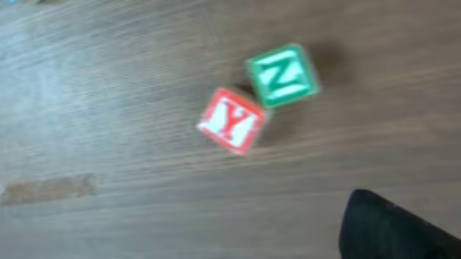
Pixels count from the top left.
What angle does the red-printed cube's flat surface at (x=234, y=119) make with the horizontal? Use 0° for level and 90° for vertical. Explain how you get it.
Normal (right, down, forward): (-0.26, 0.13, -0.96)
Up: (-0.25, 0.12, -0.96)
Result: 0 deg

